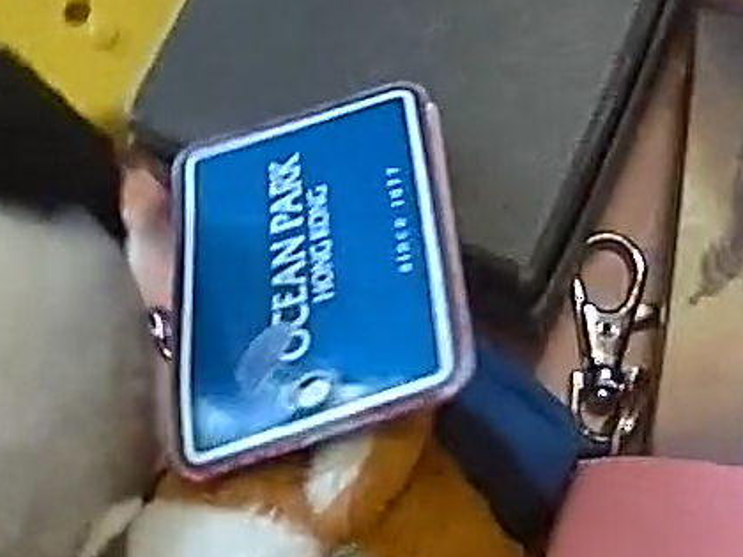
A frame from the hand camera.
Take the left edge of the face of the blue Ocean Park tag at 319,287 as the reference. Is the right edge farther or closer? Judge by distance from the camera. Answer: closer
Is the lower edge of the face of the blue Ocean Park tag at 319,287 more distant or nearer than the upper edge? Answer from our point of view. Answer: nearer
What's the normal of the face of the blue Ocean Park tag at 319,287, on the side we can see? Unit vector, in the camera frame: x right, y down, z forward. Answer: [-0.26, -0.60, -0.76]
